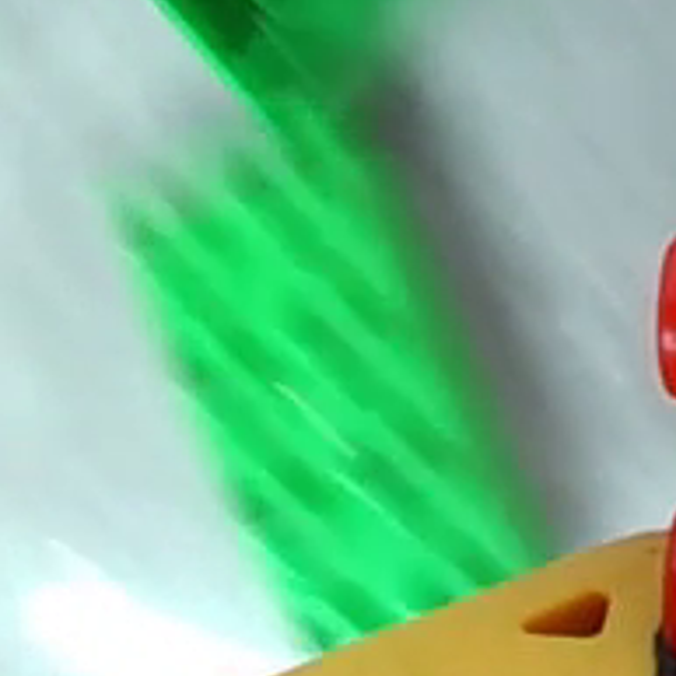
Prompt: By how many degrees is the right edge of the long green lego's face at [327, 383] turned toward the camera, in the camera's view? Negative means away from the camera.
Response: 21

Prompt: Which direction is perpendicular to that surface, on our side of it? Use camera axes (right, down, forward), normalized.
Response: x=-0.35, y=0.11, z=-0.93

